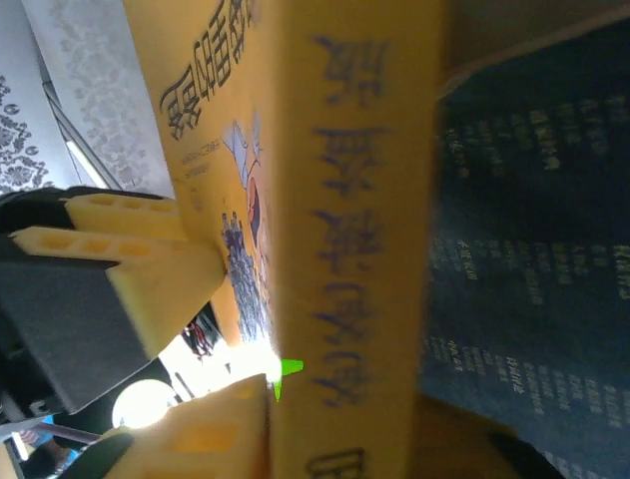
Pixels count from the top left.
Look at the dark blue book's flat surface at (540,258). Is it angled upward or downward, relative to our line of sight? Downward.
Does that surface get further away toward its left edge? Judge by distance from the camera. Yes.
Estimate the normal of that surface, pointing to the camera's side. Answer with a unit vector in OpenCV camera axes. x=-0.74, y=0.46, z=-0.50
